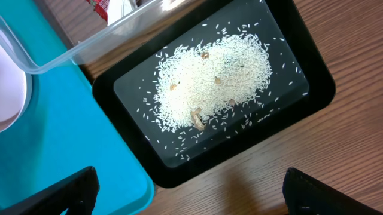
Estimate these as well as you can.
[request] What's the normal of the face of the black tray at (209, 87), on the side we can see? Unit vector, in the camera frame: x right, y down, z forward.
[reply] (-0.06, 0.21, -0.98)
